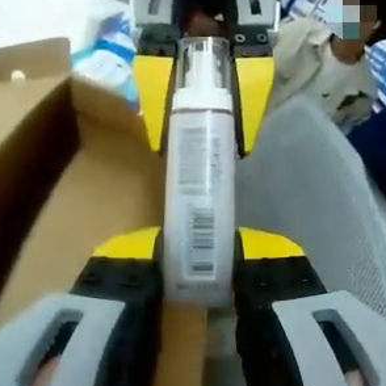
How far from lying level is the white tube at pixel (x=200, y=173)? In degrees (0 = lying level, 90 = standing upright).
28 degrees
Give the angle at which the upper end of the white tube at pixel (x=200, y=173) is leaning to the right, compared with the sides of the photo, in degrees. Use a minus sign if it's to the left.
1
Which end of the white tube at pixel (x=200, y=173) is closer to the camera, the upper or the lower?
lower
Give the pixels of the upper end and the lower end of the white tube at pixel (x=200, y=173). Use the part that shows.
(x=202, y=38) and (x=196, y=306)
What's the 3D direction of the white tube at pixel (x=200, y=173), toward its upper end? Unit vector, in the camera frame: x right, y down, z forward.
[0.03, -0.98, 0.18]
